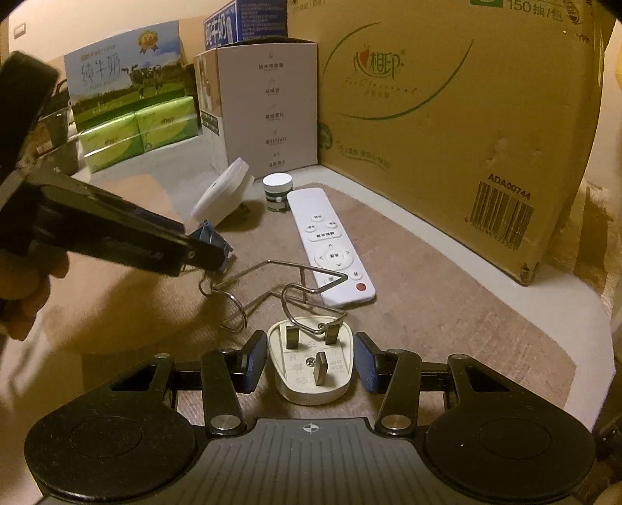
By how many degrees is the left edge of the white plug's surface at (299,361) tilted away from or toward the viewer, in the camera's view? 2 degrees away from the viewer.
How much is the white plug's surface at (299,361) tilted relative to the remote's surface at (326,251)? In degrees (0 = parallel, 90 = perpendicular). 2 degrees.
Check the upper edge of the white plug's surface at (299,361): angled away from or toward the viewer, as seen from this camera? Away from the viewer.
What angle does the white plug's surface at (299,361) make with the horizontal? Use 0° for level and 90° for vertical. 6 degrees.
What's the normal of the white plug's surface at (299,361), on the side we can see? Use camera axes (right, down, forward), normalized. (0.00, -0.71, -0.70)
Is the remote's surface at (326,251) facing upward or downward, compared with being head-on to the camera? Upward.
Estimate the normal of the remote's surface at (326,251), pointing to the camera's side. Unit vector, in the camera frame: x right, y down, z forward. (-0.04, -0.71, -0.71)
